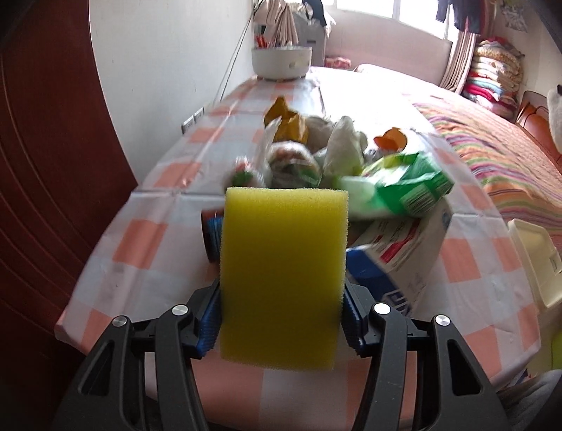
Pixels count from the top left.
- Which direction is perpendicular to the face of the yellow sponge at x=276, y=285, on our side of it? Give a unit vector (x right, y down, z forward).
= x=-0.12, y=-0.14, z=-0.98
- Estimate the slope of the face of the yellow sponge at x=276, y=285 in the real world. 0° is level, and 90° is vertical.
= 35 deg
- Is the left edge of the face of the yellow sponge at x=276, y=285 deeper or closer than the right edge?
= deeper
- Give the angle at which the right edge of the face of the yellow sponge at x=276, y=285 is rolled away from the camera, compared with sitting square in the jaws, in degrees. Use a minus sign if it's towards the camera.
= -8
